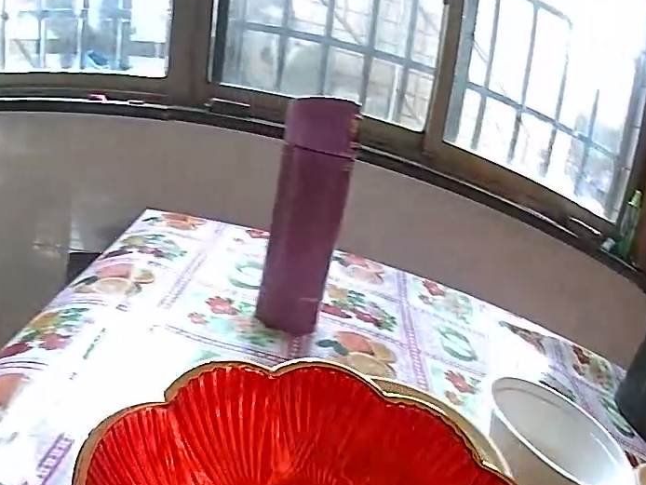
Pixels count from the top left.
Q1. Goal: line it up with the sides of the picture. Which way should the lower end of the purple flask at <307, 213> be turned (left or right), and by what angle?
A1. turn it right by 10 degrees

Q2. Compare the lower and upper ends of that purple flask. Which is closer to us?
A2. upper

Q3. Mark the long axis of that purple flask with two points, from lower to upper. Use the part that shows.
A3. <284, 332> and <325, 94>

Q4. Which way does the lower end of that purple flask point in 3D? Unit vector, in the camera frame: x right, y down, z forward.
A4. [-0.22, 0.94, 0.27]

